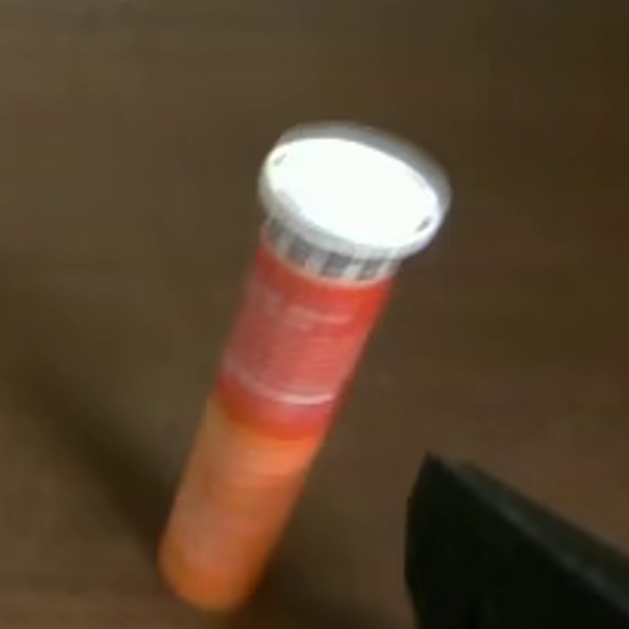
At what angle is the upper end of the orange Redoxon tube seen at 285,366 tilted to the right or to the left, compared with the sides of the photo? 21° right
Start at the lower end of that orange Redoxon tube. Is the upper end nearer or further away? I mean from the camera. nearer
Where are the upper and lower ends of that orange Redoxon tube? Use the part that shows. 373,132 and 193,604
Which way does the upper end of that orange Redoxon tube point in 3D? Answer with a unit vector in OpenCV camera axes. x=0.27, y=-0.72, z=-0.64
